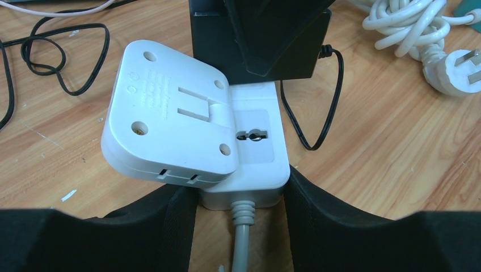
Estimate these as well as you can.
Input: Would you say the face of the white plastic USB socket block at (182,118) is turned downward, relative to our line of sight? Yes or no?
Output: no
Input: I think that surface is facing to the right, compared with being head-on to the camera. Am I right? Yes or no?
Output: yes
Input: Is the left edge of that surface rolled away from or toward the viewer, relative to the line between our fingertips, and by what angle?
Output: toward by 36 degrees
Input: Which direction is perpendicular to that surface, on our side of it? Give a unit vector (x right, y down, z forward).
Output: x=0.58, y=-0.50, z=-0.64
